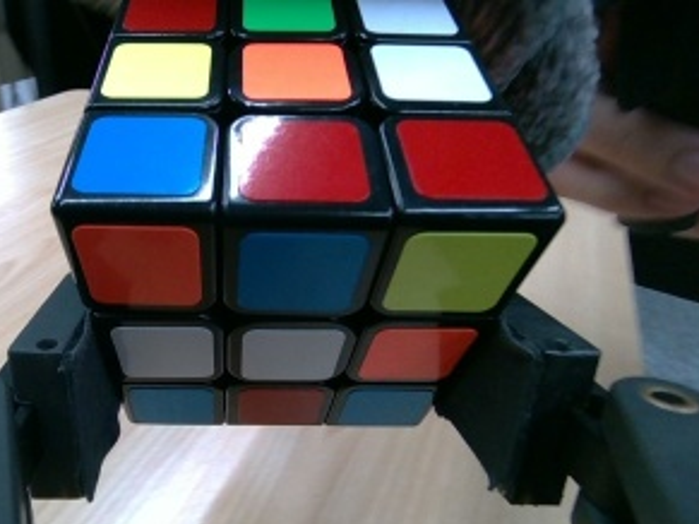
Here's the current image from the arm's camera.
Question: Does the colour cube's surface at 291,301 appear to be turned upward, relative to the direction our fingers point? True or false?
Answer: False.

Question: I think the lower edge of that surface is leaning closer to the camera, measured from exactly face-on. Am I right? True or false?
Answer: False.

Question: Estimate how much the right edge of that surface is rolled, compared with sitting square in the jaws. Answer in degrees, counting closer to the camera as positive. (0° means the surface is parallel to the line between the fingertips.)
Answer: 1

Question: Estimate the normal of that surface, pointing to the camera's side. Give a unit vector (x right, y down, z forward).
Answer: x=0.13, y=0.73, z=-0.67

